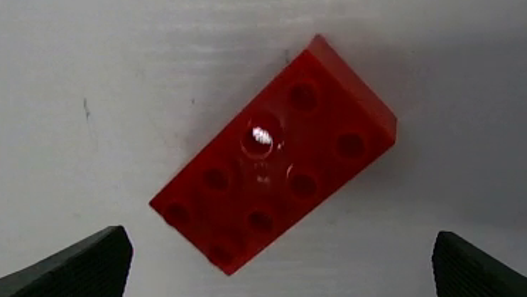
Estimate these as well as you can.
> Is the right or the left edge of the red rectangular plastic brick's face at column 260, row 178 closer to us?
Right
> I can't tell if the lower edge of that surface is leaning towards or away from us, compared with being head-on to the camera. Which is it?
Away
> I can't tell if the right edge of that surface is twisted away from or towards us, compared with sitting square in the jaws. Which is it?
Towards
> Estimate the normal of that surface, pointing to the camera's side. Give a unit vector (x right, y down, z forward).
x=-0.23, y=0.36, z=-0.91
